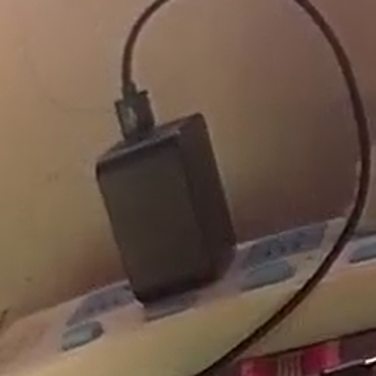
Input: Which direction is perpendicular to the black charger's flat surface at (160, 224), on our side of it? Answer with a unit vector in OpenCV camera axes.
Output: [-0.16, 0.28, -0.95]
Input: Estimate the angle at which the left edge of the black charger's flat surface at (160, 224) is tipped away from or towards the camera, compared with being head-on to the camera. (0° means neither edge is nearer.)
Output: 11° away.
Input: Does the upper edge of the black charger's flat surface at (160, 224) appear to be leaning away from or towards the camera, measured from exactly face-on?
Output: Towards.
